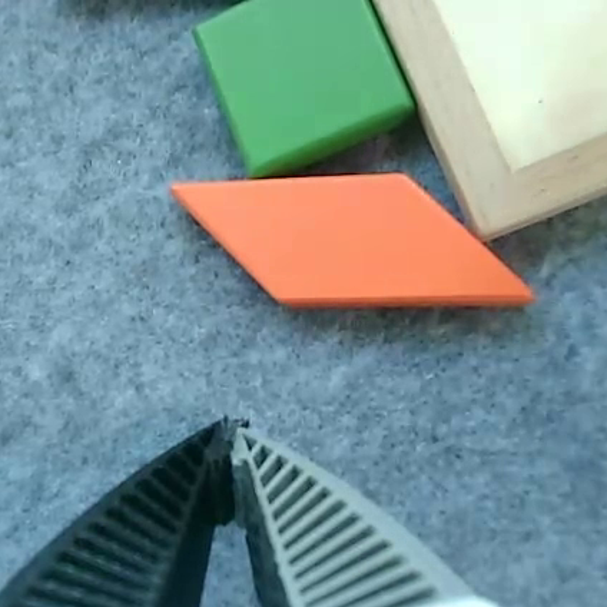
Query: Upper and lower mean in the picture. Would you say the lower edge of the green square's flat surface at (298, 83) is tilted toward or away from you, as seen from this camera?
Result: toward
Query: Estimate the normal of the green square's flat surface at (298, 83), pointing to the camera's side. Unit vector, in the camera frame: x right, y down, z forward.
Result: [-0.18, -0.07, -0.98]
